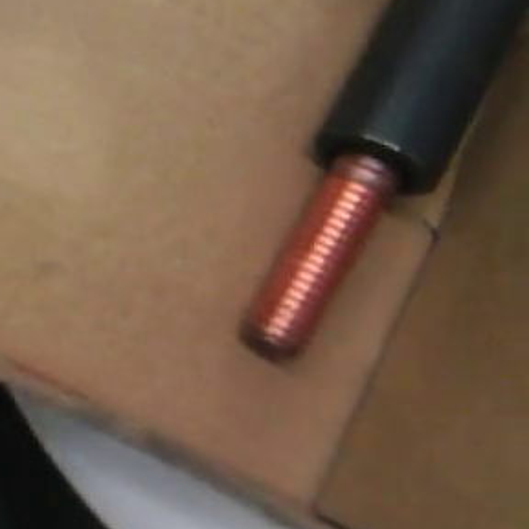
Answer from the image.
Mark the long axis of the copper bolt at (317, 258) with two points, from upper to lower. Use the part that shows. (374, 158) and (262, 355)
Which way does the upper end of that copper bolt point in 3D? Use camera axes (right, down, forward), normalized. [0.47, -0.86, 0.19]
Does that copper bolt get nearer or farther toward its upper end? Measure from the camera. farther
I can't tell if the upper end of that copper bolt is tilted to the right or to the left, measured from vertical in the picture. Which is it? right
